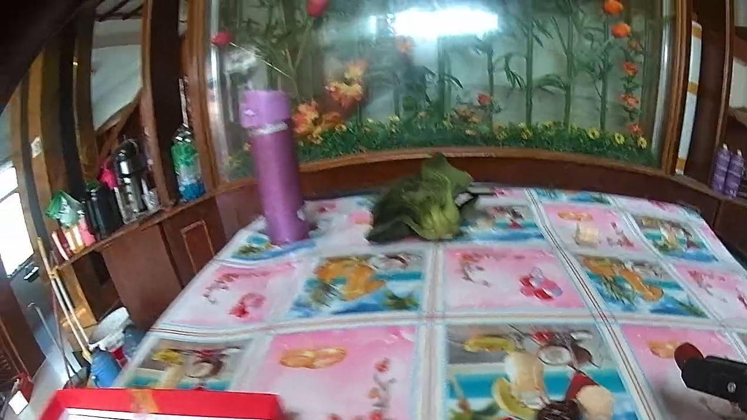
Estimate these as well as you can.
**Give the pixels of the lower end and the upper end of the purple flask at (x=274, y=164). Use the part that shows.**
(x=292, y=243) and (x=262, y=86)

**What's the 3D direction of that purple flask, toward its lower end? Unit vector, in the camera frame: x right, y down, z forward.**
[0.14, 0.94, 0.30]

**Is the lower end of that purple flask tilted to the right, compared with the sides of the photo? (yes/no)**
yes

